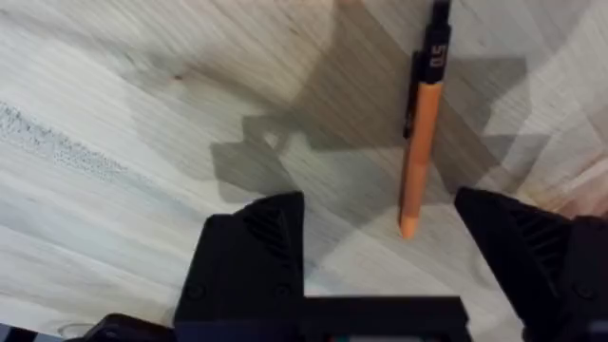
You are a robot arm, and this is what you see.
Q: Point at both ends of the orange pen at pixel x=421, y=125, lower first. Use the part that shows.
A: x=407, y=238 and x=437, y=0
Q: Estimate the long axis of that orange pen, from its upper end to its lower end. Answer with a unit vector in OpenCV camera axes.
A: x=0.12, y=0.74, z=0.66
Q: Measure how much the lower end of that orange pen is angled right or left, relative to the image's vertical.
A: left by 7°
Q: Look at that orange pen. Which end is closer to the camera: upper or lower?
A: upper
